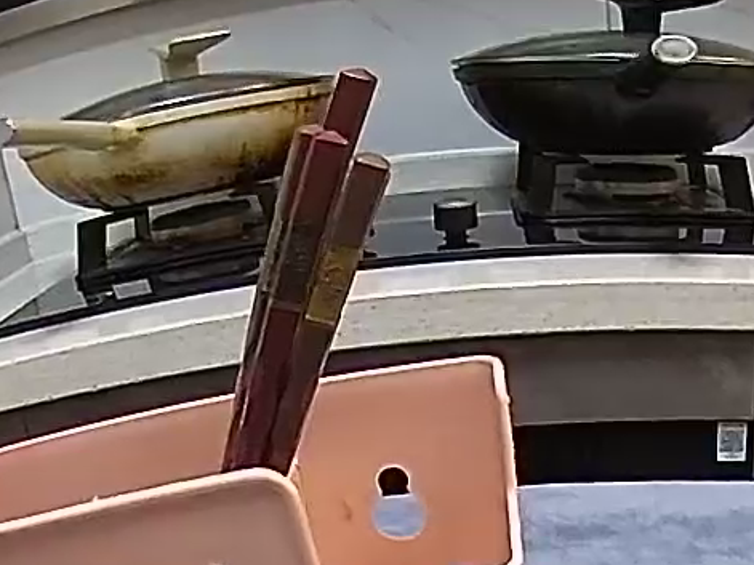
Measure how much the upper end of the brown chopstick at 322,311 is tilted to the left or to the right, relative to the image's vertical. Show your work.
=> Ends: upper 375,155; lower 274,471
Result: 18° right.
